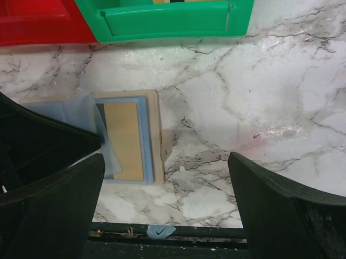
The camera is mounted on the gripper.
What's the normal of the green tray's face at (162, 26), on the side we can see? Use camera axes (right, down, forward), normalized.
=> (-0.06, 0.85, -0.52)
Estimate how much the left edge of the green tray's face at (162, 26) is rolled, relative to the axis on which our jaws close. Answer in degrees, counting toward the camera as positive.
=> -4
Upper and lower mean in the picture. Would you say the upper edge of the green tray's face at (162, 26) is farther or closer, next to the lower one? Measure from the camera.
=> closer
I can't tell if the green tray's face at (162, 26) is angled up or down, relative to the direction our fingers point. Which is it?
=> down
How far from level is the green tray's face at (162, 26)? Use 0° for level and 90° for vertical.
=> 44°
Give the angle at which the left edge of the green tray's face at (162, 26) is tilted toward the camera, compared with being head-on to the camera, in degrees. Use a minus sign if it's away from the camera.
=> -6
